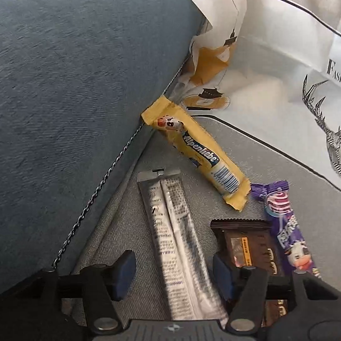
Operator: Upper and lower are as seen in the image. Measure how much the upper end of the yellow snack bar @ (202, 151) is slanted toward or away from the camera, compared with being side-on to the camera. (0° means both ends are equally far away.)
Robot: 8° toward
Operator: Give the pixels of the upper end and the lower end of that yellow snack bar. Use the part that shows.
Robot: (153, 102) and (249, 203)
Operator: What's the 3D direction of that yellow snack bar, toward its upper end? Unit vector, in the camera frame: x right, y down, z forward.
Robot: [-0.70, -0.71, -0.09]
